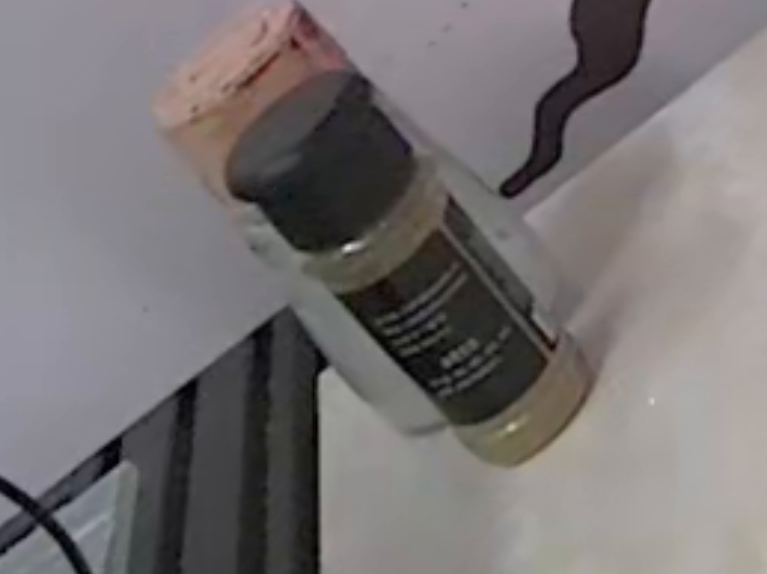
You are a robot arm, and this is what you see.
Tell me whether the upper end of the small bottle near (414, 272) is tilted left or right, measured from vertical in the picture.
Left.
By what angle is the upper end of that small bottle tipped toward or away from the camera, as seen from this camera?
Toward the camera by 24 degrees.
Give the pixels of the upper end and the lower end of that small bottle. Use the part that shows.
(275, 101) and (550, 440)
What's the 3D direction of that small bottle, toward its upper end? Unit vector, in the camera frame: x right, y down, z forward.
[-0.59, -0.70, -0.40]
